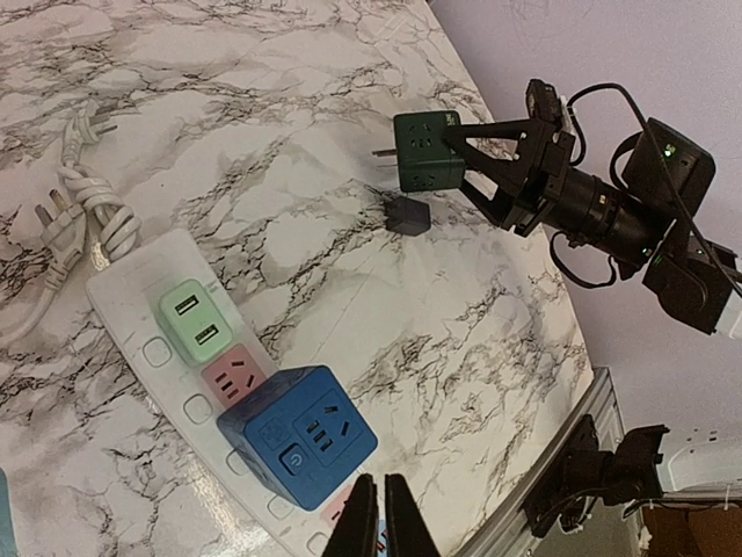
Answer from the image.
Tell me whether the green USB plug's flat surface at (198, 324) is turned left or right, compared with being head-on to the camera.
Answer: Right
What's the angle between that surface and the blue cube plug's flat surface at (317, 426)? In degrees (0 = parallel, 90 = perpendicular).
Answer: 3°
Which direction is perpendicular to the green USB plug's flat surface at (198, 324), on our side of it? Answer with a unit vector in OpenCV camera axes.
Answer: (0.54, -0.24, -0.81)
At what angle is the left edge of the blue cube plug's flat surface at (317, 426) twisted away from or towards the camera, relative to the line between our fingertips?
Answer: 37° towards
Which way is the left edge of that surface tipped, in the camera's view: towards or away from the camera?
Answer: Towards
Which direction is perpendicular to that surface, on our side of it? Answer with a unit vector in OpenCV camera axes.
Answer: (0.57, -0.26, -0.78)
